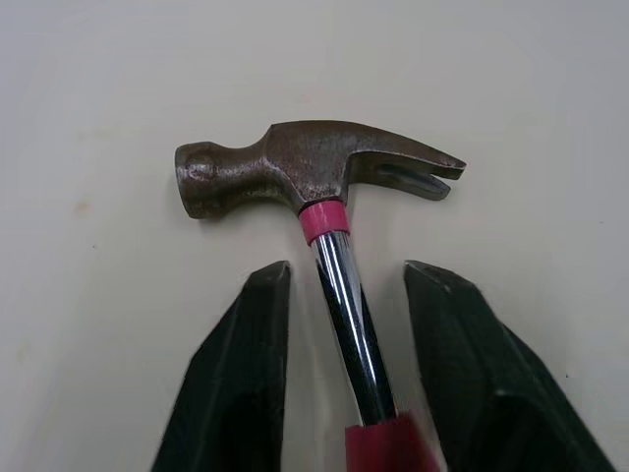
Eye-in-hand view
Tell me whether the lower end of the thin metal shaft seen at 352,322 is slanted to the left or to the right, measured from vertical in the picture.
right

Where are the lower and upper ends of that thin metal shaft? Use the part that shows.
380,422 and 327,233

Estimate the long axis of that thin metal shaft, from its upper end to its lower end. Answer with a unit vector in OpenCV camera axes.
(0.25, 0.91, -0.32)

